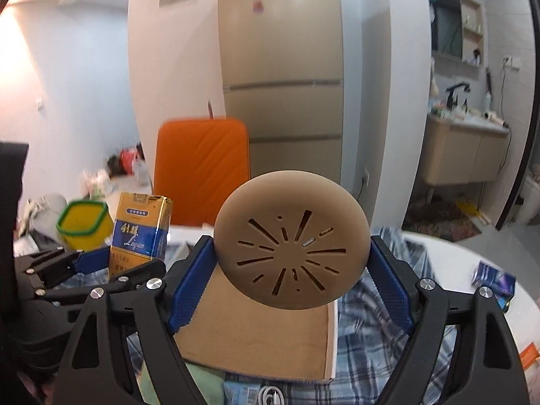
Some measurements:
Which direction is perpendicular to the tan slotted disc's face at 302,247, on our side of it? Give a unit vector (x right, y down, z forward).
x=-0.16, y=0.30, z=-0.94
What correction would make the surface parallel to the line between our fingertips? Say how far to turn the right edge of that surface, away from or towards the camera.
turn it away from the camera by 4°
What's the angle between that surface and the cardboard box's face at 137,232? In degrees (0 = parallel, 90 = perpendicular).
36°
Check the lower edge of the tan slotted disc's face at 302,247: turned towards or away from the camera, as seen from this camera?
away
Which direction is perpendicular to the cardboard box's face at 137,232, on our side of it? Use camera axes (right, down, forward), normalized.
x=-0.07, y=-0.31, z=-0.95
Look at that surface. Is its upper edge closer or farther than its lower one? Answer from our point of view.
farther
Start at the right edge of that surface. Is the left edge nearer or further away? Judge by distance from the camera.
further away
